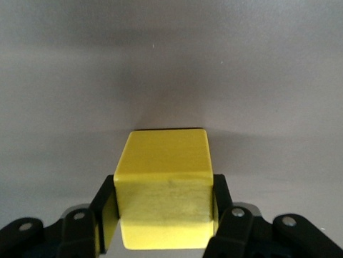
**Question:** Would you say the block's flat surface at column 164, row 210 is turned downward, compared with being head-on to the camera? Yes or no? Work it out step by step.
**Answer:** Normal (right, down, forward): x=-0.06, y=0.43, z=-0.90
Result: Yes

